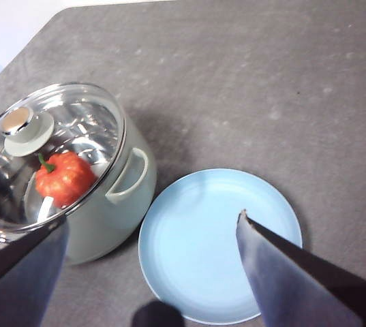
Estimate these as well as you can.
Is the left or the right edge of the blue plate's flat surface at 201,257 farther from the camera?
Left
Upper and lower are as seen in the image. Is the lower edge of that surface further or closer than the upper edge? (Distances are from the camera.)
Closer
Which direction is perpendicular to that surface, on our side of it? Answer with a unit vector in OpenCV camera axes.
x=-0.23, y=-0.56, z=-0.79
